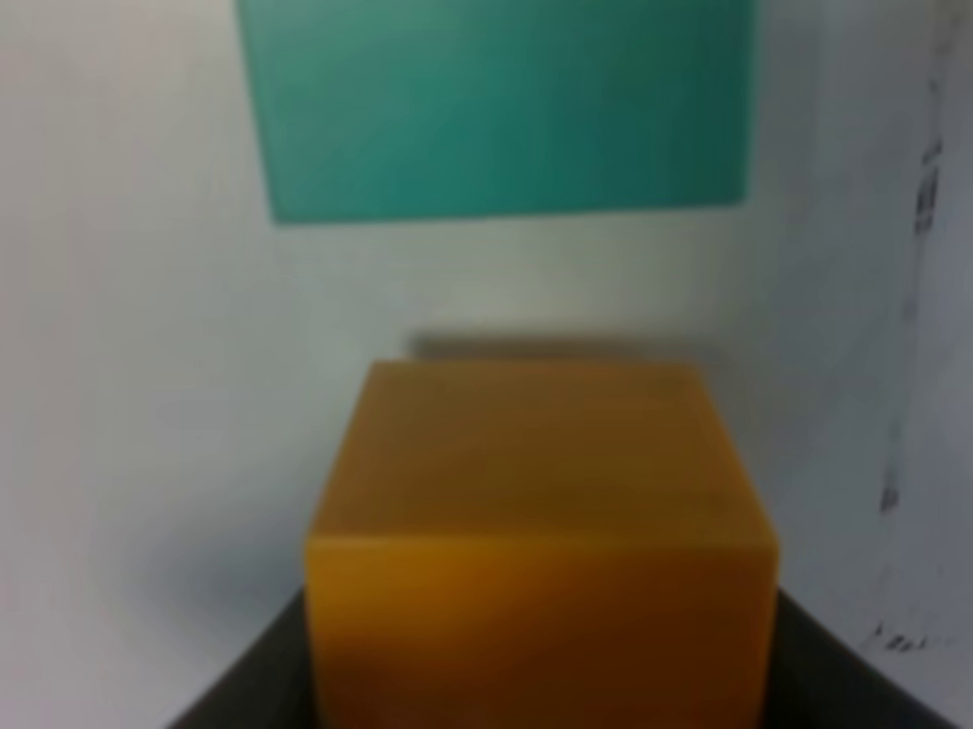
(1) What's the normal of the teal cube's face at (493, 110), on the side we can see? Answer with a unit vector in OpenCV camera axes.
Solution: [0.01, 0.42, -0.91]
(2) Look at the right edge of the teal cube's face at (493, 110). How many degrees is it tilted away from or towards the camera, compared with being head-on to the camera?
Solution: Away by 1 deg
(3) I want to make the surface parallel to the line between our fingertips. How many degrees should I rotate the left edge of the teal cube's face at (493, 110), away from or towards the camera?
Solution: Turn it towards the camera by 1 deg
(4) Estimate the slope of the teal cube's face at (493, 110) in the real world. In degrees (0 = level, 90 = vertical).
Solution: 0 deg
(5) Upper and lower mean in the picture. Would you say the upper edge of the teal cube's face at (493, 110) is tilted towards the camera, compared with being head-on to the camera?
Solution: Yep
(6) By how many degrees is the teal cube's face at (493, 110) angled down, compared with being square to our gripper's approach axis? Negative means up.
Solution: 2
